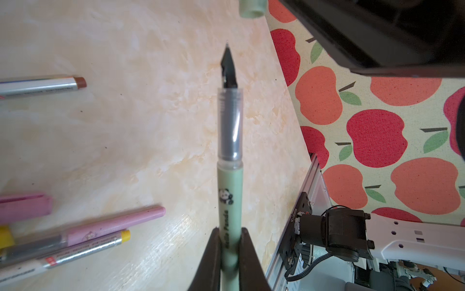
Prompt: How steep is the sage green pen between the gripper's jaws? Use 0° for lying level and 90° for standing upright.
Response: 18 degrees

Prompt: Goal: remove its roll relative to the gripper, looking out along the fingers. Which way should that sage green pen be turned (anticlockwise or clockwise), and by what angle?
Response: Turn it clockwise by 1 degree

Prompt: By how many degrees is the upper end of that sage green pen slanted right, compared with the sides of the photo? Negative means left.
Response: -1

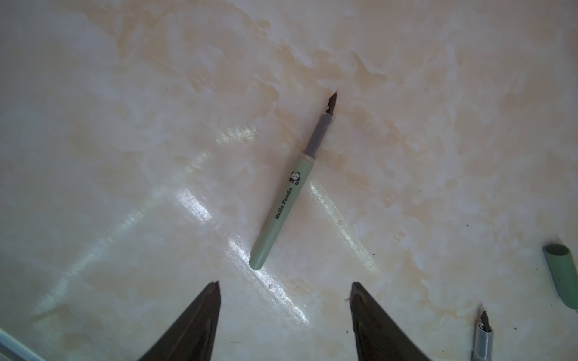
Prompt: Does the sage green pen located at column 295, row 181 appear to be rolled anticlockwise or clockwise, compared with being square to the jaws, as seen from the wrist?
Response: Clockwise

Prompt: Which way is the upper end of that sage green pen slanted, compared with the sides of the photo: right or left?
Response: Right

